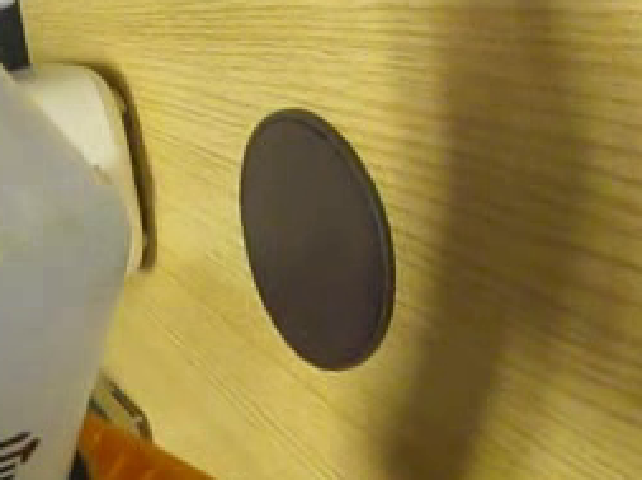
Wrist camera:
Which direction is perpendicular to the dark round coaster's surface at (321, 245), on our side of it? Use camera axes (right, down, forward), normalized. [-0.81, 0.26, -0.52]
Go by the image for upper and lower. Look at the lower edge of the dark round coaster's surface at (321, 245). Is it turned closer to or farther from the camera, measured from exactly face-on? Farther
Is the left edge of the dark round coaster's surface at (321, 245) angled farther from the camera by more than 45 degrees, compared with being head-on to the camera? Yes
